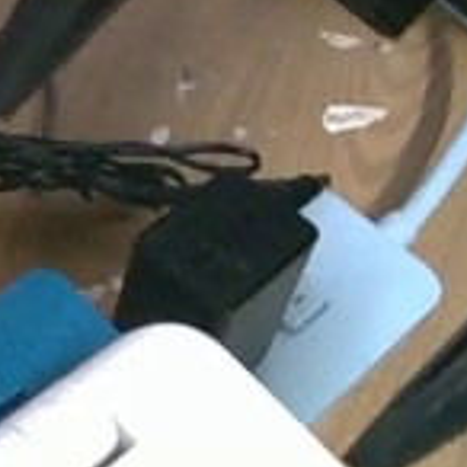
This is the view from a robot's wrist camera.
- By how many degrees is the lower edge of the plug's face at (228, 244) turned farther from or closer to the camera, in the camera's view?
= 33° closer to the camera.
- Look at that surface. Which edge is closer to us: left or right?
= The left edge.
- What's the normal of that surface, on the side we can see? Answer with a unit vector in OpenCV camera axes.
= (0.21, -0.54, -0.81)
